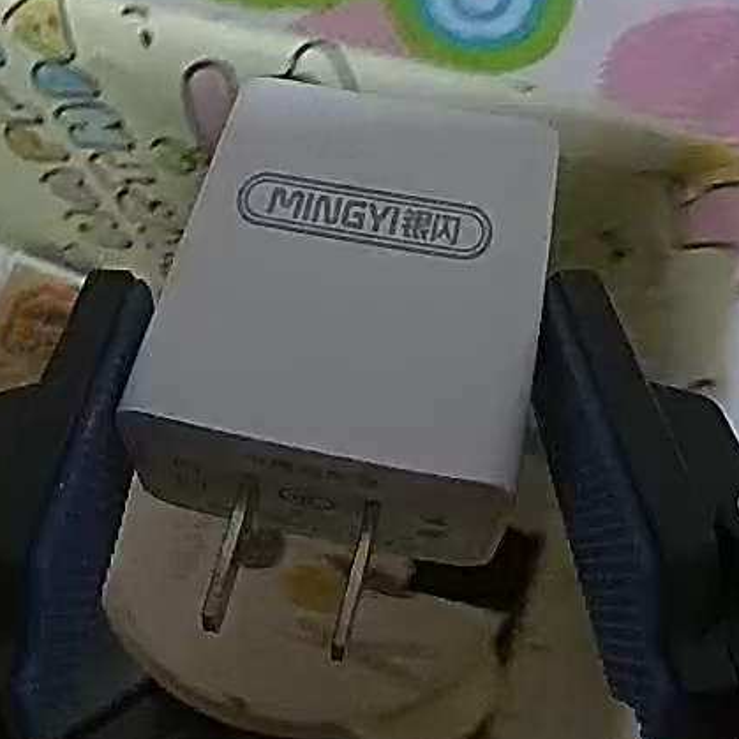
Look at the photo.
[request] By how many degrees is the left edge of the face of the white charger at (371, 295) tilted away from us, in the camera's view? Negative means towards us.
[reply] -2
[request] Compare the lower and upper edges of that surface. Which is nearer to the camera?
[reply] The lower edge.
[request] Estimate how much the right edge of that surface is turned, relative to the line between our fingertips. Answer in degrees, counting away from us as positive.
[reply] 0
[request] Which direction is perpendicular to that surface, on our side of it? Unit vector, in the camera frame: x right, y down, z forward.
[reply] (0.03, -0.43, -0.90)
